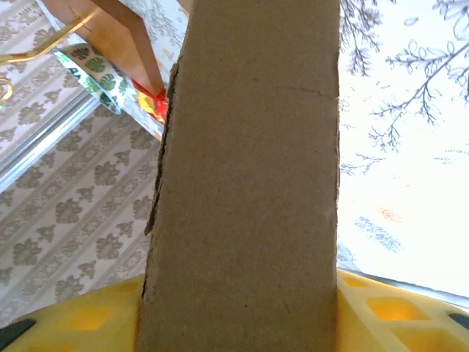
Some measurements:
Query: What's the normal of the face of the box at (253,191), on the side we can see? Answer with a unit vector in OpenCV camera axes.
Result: [0.03, -0.20, -0.98]
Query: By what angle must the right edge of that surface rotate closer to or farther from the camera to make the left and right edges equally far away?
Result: Turn it 6 deg closer to the camera
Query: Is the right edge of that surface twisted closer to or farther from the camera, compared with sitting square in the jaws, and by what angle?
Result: 2 deg farther
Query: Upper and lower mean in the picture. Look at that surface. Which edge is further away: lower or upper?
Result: Upper
